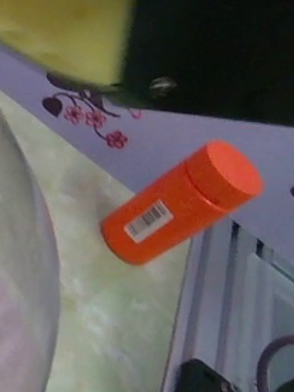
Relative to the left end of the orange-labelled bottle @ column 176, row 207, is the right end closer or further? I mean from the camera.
closer
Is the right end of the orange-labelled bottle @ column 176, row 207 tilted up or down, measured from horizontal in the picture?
up
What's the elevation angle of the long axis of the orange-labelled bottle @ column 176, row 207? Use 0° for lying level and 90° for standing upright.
87 deg
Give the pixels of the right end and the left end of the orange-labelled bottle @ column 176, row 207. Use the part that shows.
column 249, row 159 and column 111, row 249
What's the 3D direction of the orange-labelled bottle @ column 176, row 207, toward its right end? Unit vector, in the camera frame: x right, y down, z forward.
x=0.67, y=-0.54, z=-0.51
